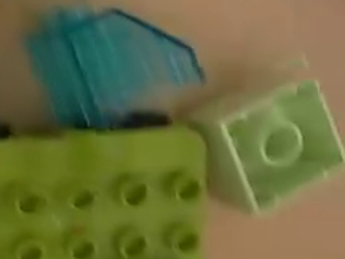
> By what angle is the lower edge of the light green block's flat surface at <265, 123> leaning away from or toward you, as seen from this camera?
away from me by 6°
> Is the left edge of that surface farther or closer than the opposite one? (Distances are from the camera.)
closer
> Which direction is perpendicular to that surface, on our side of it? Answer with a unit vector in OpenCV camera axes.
[0.49, 0.09, -0.87]
